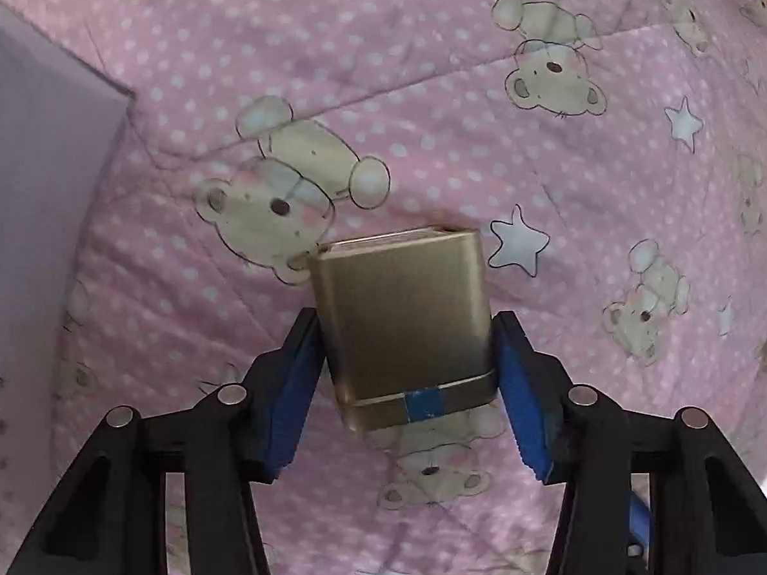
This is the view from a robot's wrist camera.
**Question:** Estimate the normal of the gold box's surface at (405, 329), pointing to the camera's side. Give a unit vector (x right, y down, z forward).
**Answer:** [0.03, 0.08, -1.00]

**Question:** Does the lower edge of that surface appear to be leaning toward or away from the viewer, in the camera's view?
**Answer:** away

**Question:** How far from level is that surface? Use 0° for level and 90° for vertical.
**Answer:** 9 degrees

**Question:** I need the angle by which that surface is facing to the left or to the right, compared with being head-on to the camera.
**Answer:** 5 degrees right

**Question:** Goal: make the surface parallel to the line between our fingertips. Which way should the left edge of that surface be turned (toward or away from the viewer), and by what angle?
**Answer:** turn it 4 degrees away from the viewer

